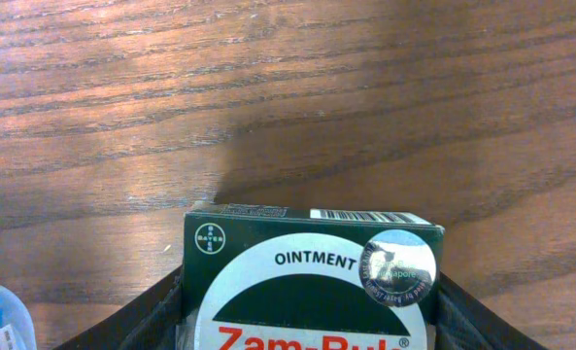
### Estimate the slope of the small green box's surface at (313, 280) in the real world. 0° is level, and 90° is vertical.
1°

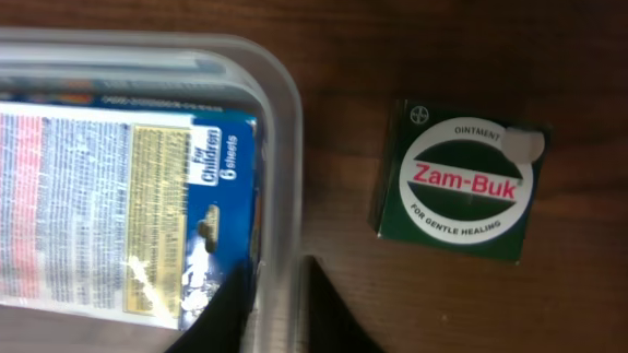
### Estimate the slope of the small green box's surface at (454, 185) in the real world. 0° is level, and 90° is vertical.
1°

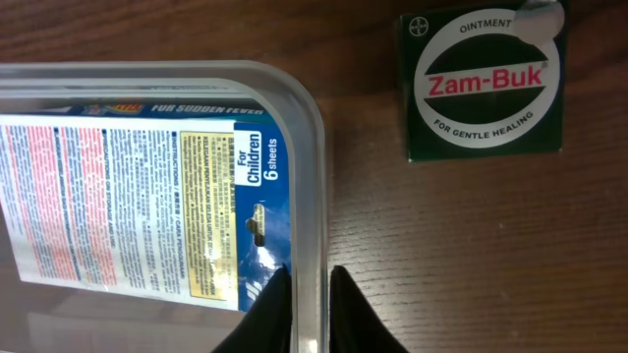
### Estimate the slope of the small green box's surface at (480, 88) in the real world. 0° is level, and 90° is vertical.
1°

